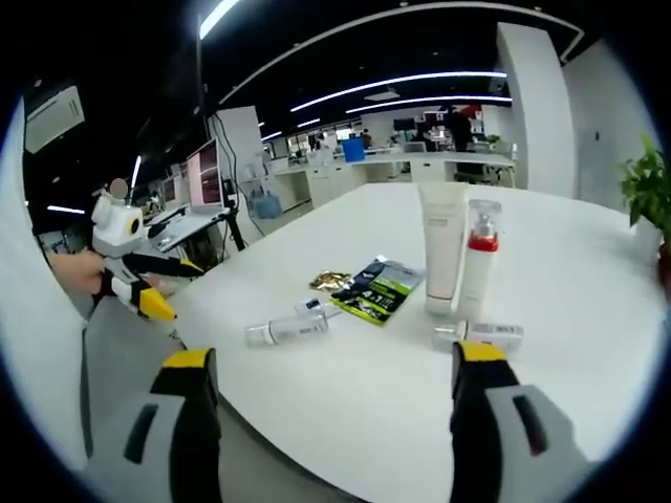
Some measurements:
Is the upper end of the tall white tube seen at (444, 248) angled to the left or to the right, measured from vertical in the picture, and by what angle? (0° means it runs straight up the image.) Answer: 3° right.
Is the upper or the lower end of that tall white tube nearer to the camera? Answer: Upper.
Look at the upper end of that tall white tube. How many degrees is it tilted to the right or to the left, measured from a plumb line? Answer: 0°.
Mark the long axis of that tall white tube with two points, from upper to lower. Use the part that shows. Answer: (445, 182) and (437, 314)
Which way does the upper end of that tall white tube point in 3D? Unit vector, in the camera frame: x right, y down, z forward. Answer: x=-0.16, y=-0.90, z=-0.41
